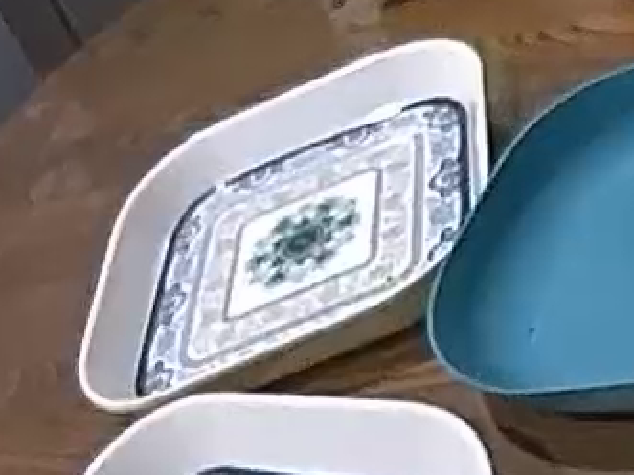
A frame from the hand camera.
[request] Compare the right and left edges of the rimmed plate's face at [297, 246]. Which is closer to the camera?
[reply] The right edge
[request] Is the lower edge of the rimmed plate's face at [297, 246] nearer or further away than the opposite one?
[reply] Nearer
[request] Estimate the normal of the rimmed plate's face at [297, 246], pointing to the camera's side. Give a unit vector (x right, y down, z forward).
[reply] x=-0.46, y=-0.72, z=-0.52
